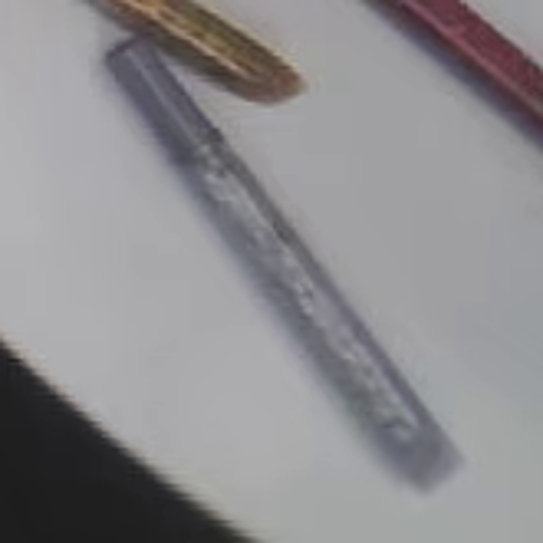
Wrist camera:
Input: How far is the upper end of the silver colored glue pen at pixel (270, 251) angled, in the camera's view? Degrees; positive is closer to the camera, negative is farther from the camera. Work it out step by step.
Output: Ends: upper (122, 45); lower (435, 482)
Axis, lower to upper (right, down, forward): [-0.51, -0.81, -0.29]
Result: 17
